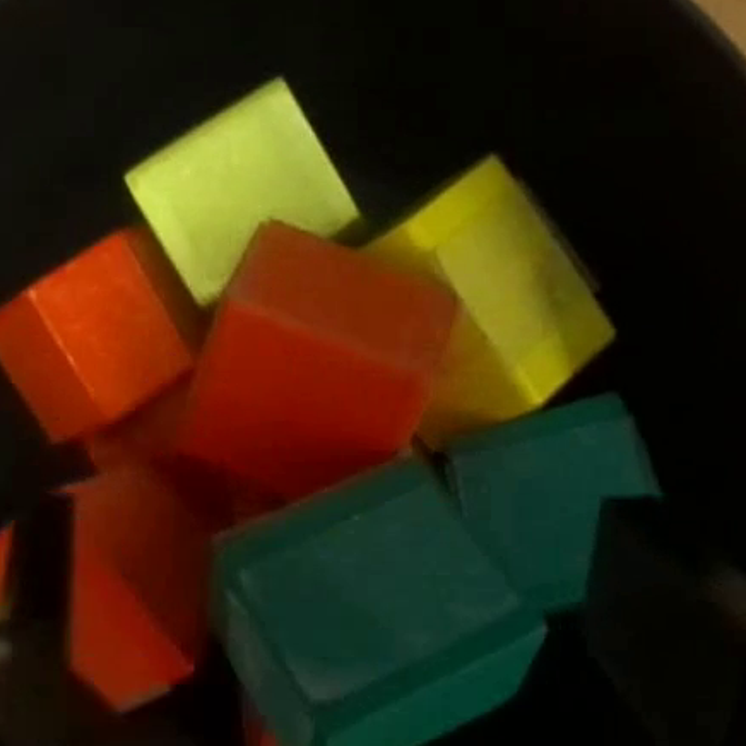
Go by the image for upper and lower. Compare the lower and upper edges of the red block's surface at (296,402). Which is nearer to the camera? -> upper
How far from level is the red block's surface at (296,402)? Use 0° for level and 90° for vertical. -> 26°
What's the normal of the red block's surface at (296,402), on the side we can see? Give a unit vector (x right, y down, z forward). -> x=-0.12, y=0.47, z=-0.87
